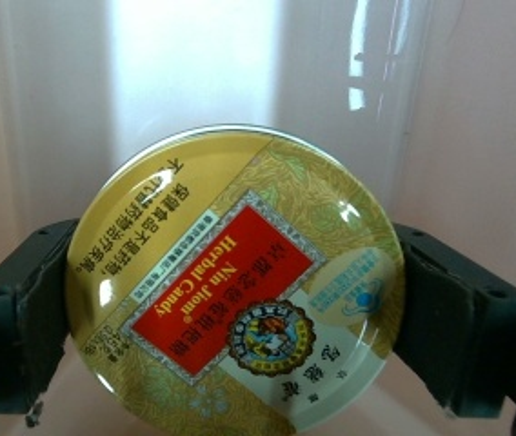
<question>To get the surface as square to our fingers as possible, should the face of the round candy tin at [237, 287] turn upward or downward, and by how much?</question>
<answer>turn it downward by 6°</answer>
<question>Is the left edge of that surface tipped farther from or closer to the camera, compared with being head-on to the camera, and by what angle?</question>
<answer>closer to the camera by 5°</answer>
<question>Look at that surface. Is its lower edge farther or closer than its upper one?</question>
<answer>farther</answer>
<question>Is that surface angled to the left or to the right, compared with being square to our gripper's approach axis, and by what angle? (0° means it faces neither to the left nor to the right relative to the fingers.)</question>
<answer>to the left by 2°</answer>
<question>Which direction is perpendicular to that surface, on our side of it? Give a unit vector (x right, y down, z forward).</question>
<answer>x=0.14, y=0.21, z=-0.97</answer>
